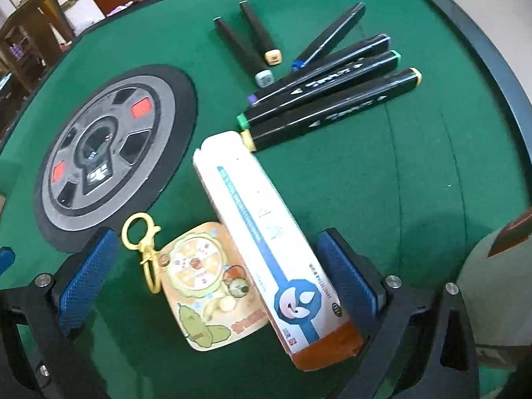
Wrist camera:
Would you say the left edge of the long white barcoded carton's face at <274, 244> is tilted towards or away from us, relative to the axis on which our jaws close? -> away
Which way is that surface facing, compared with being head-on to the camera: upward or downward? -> up
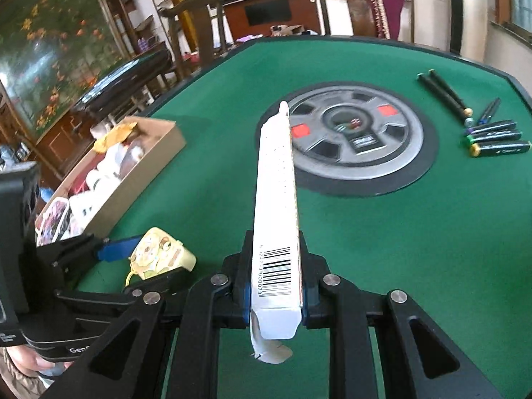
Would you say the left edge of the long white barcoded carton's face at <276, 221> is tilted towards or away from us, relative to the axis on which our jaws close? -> away
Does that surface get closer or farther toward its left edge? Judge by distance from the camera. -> farther
